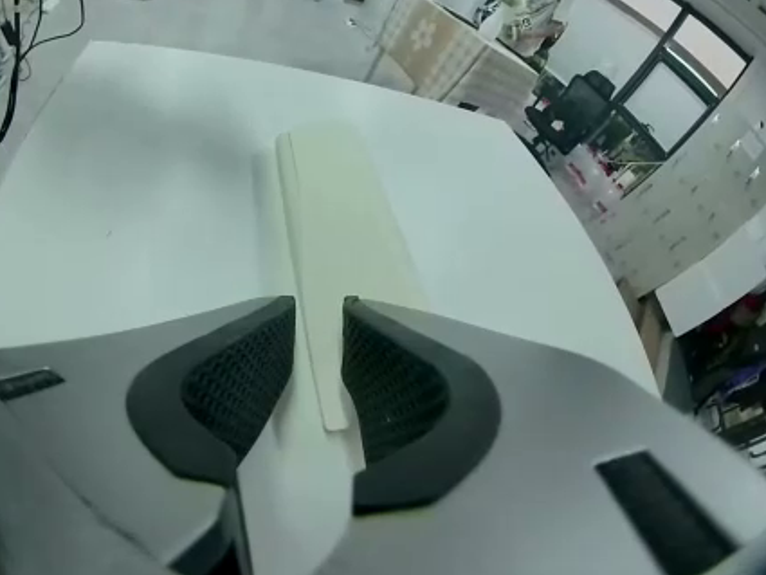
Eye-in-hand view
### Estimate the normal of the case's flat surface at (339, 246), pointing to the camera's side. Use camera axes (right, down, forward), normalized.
[0.51, -0.24, -0.83]

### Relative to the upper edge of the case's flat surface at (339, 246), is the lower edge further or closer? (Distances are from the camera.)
closer

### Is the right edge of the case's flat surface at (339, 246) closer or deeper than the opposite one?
deeper

